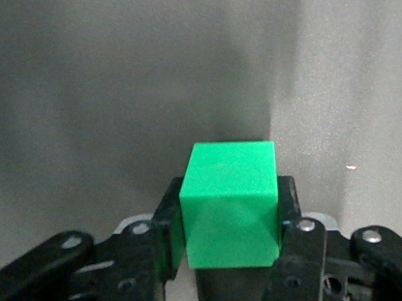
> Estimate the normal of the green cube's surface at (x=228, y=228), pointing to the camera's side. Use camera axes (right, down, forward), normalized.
(-0.10, 0.47, -0.88)
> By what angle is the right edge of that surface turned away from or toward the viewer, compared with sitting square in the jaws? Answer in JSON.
{"direction": "away", "degrees": 2}
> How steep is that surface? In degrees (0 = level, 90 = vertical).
5 degrees
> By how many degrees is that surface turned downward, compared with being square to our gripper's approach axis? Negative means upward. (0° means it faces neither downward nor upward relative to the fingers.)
11
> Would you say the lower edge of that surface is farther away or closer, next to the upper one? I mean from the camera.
farther away
